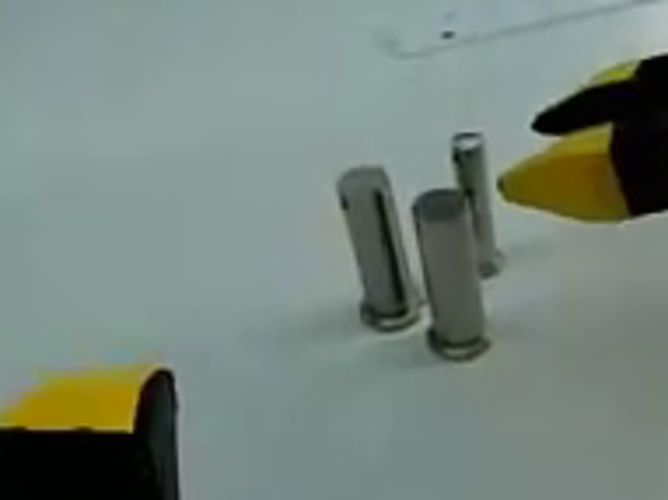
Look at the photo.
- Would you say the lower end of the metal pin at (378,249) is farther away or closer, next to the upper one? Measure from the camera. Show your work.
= Ends: lower (397,330); upper (360,167)
Axis, upper to lower (right, down, forward): [0.20, 0.79, 0.58]
Result: Farther away.
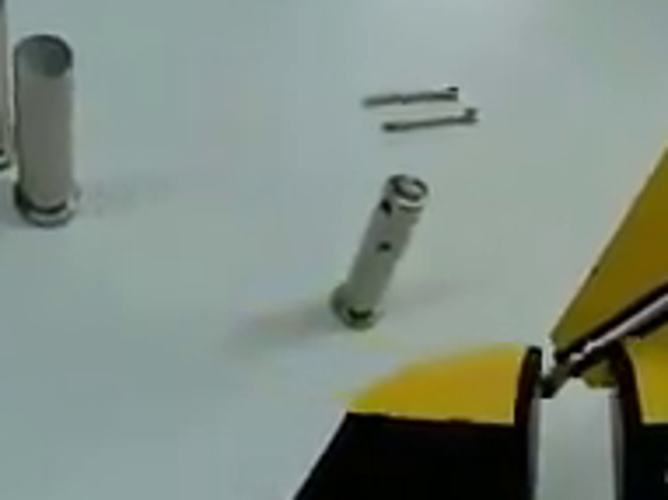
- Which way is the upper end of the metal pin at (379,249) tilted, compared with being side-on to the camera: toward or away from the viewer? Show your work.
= Ends: upper (412,175); lower (347,323)
Axis, lower to upper (right, down, forward): [0.24, -0.63, -0.74]
Result: Toward.
